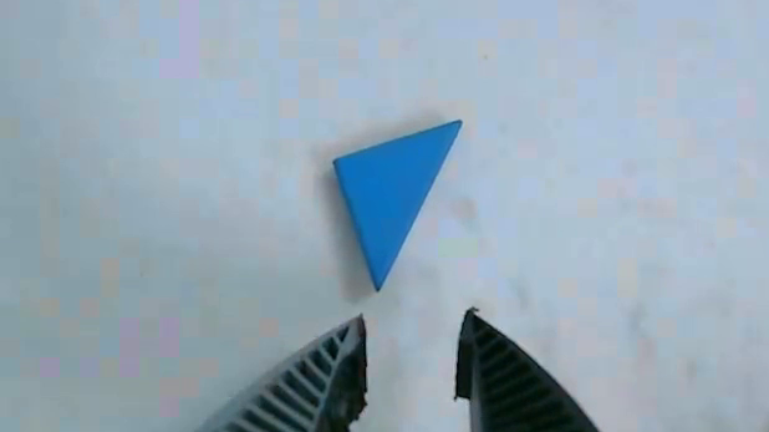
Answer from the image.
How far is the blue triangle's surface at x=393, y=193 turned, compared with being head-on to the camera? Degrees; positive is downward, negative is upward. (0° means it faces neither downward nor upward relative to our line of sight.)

-7

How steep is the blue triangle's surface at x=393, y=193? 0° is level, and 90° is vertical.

1 degree

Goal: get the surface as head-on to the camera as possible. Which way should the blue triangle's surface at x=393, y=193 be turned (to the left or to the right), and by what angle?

Turn it 6 degrees left

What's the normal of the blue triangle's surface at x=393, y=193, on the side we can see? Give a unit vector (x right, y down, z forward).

[0.08, -0.08, -0.99]

